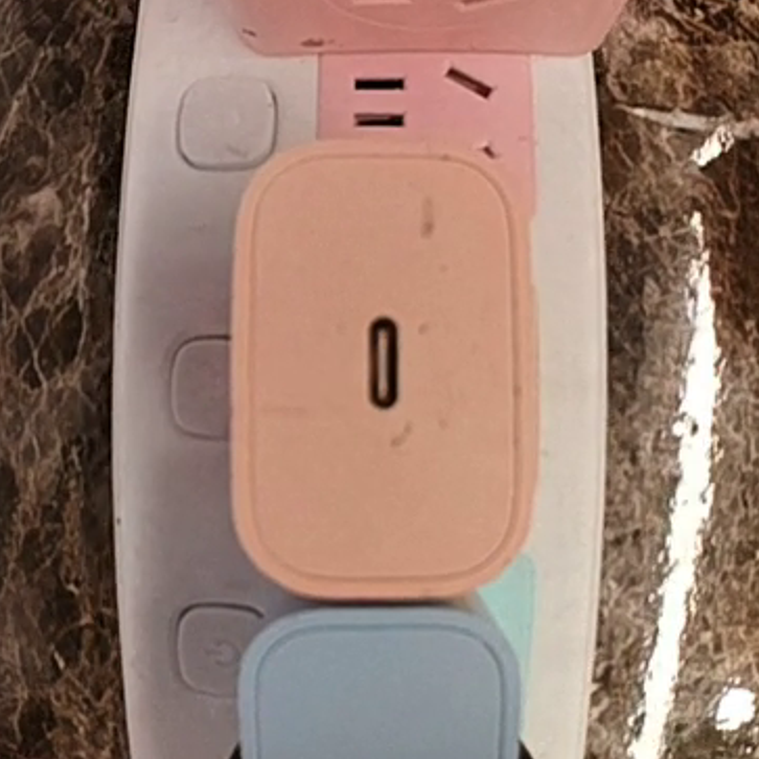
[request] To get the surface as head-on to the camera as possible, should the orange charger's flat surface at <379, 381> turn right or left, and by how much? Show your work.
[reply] Normal (right, down, forward): x=0.05, y=-0.05, z=-1.00
Result: turn it 3 degrees left
